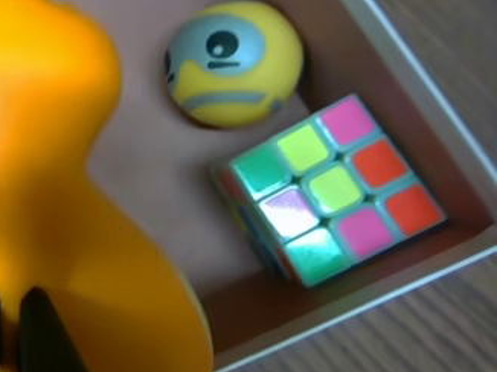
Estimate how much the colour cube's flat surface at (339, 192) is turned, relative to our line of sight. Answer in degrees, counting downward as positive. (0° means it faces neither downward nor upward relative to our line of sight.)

-2

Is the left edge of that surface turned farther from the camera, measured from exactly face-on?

nope

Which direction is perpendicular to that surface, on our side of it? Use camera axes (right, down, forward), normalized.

x=0.22, y=-0.04, z=-0.98

